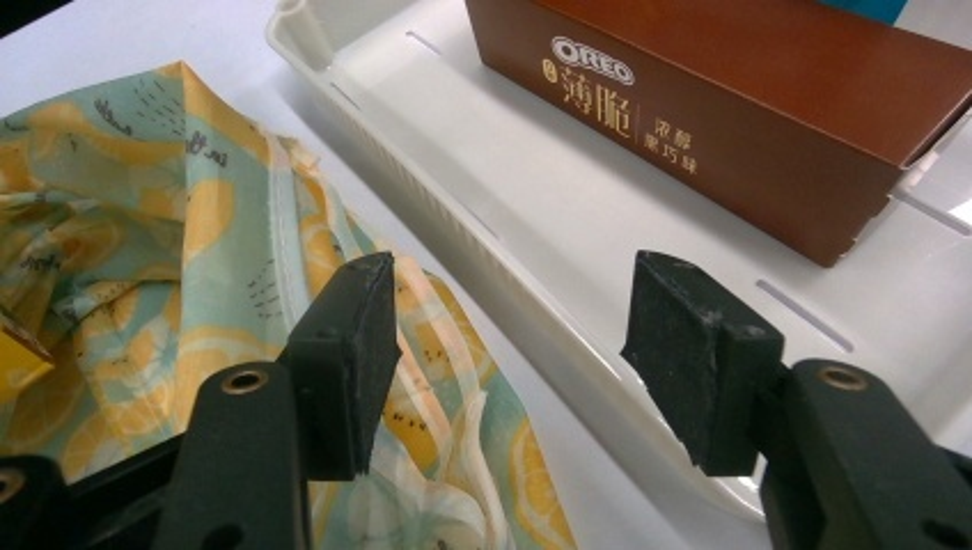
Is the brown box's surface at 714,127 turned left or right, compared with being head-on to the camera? left
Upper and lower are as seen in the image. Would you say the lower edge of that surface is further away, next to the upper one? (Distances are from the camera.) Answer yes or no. yes
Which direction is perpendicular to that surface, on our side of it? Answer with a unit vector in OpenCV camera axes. x=-0.73, y=0.66, z=-0.20
